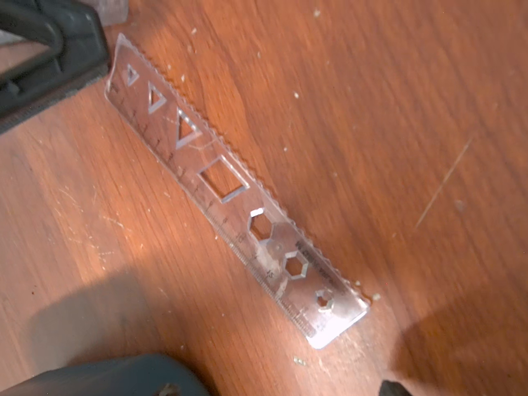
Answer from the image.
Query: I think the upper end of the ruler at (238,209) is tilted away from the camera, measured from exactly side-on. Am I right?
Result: Yep
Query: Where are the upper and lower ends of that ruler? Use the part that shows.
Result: (102,50) and (345,334)
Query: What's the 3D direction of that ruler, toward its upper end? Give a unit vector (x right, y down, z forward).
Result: x=-0.65, y=-0.69, z=0.32
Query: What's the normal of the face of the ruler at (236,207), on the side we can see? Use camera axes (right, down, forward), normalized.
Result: x=-0.51, y=0.08, z=-0.86
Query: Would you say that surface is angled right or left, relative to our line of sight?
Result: Left
